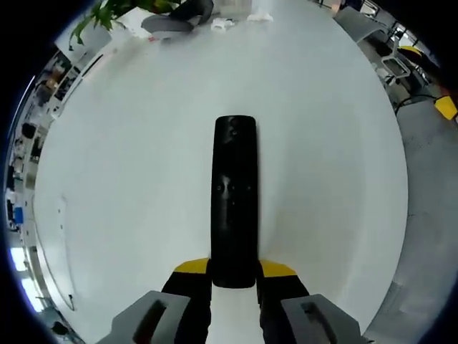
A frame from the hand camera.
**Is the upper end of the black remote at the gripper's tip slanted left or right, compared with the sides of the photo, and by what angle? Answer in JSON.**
{"direction": "none", "degrees": 0}

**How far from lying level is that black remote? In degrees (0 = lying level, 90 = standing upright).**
0°

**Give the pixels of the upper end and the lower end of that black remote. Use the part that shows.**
(235, 115) and (236, 288)

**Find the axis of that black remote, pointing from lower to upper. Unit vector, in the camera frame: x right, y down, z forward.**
(0.01, -0.97, 0.22)

